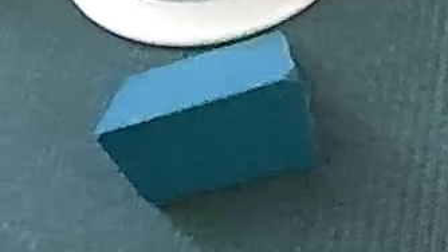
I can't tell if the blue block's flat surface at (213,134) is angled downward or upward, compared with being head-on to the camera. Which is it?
down
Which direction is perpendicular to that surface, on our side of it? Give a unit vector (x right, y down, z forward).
x=0.08, y=0.77, z=-0.63
